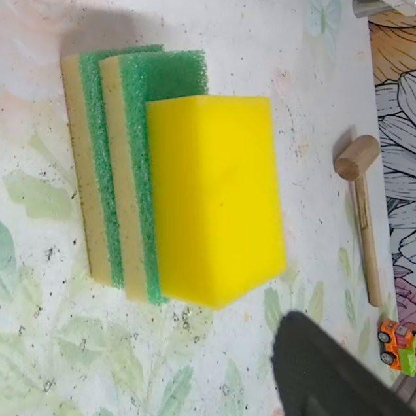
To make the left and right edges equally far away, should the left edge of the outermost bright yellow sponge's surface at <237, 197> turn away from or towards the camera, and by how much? Turn it away from the camera by 60°
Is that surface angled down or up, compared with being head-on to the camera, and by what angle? Down by 2°
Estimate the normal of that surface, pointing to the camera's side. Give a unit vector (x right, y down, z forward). [0.84, 0.04, -0.55]
